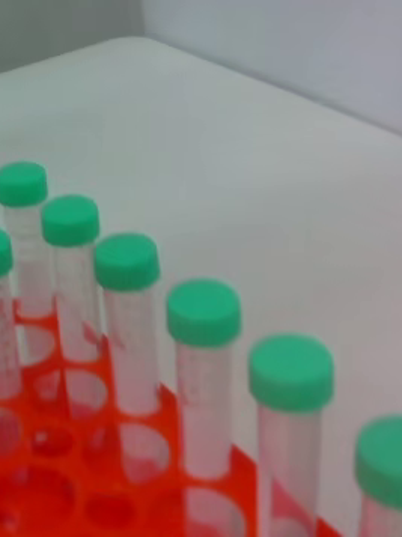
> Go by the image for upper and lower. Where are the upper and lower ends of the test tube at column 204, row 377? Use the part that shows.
column 204, row 280 and column 204, row 479
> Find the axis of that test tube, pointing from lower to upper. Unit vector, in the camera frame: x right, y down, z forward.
x=0.01, y=-0.78, z=-0.62
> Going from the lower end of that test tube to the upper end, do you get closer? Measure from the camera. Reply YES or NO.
YES
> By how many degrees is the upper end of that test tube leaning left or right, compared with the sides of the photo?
0 deg.
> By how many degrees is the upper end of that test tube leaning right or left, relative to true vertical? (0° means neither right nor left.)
2 deg right.
